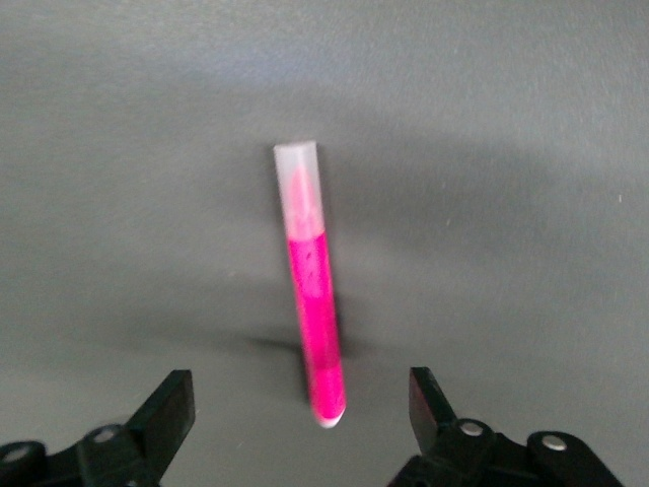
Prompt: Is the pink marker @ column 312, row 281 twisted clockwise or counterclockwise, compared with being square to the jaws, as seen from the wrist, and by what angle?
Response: 5 degrees counterclockwise

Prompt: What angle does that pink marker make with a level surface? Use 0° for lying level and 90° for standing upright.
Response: 2 degrees

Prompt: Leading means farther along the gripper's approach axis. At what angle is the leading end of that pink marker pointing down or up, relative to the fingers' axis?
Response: 75 degrees down

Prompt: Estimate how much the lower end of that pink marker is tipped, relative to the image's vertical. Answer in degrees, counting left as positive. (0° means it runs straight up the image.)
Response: -7

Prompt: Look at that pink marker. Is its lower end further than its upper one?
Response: yes

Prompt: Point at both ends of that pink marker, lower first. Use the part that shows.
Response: column 331, row 427 and column 294, row 142

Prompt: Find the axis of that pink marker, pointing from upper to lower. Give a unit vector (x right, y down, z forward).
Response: x=0.11, y=0.94, z=0.33

